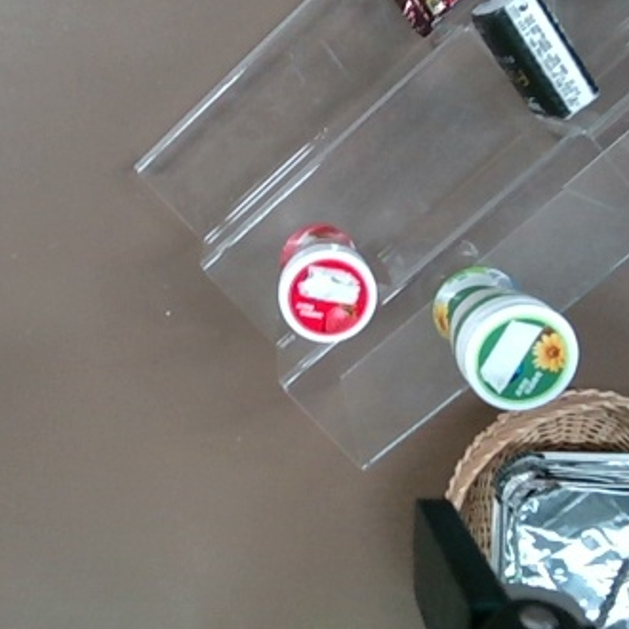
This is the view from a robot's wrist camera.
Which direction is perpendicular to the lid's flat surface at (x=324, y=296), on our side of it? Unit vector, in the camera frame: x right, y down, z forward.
[0.10, 0.31, -0.94]

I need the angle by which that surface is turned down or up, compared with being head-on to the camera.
17 degrees down

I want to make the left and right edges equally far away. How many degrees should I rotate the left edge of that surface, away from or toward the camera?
turn it 7 degrees away from the camera

